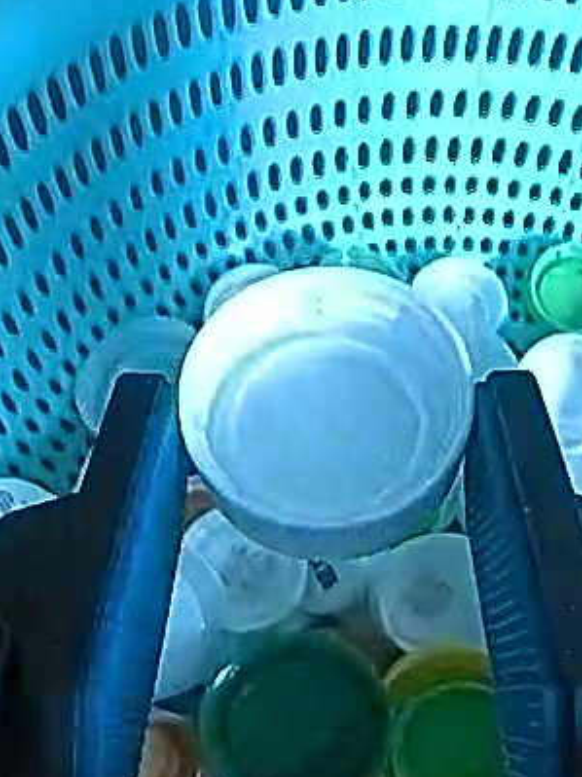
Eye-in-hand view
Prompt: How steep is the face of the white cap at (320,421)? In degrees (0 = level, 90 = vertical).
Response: 6°

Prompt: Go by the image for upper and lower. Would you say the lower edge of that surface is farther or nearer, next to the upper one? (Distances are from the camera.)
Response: nearer

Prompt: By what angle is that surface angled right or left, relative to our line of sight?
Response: right by 1°

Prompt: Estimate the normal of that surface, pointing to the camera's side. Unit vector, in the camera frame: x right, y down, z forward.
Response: x=0.00, y=-0.42, z=-0.91

